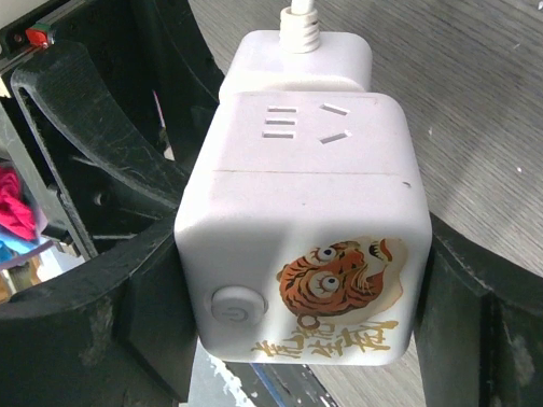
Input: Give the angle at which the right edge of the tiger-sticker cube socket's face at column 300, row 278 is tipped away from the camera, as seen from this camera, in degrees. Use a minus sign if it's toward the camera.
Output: -4
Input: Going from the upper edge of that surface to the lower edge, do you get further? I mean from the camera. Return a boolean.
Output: true
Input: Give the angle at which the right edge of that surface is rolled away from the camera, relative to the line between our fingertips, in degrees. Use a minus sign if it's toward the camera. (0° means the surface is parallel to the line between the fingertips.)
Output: -1
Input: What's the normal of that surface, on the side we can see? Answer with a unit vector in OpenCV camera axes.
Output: (-0.09, 0.61, -0.79)
